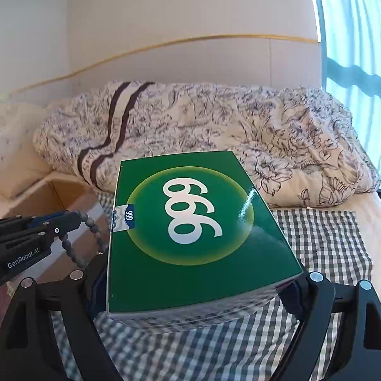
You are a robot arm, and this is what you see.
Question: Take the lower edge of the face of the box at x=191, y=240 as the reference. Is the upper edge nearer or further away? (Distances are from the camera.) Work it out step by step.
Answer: Normal (right, down, forward): x=-0.01, y=-0.70, z=-0.71
Result: Further away

